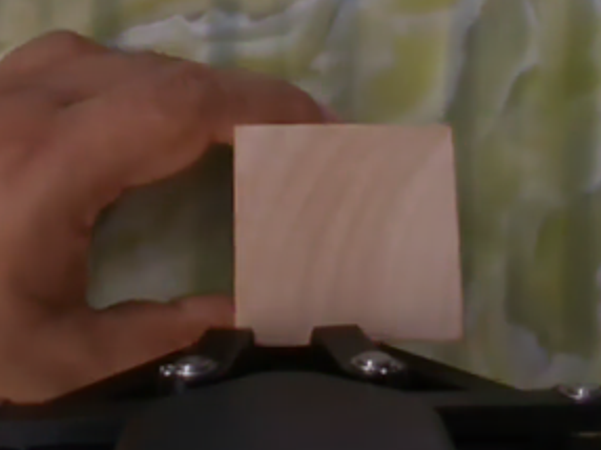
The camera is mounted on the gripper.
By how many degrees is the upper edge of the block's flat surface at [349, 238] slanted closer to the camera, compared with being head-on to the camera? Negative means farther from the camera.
-1
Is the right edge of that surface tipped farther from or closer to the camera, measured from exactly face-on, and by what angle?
Farther by 7 degrees.
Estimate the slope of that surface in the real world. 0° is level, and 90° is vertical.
5 degrees.
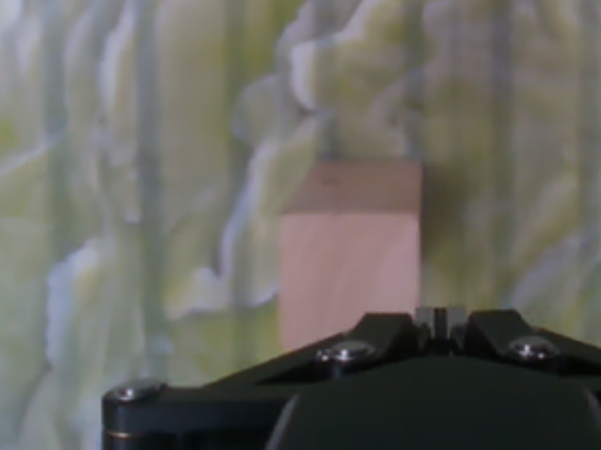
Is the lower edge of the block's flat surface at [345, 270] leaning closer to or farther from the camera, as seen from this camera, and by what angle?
Farther by 17 degrees.
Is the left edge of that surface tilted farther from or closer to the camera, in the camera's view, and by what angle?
Farther by 6 degrees.
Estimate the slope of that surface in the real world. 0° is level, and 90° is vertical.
1 degree.
